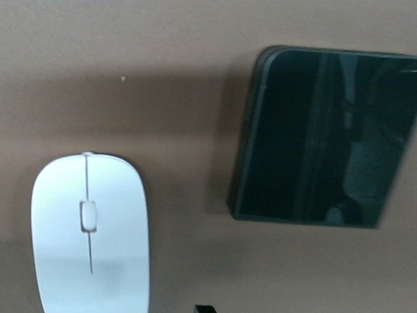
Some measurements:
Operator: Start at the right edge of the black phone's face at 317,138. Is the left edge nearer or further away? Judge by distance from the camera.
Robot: nearer
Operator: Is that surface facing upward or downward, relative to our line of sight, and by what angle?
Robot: down by 19°
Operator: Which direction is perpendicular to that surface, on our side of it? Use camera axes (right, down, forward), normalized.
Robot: x=0.26, y=0.33, z=-0.91
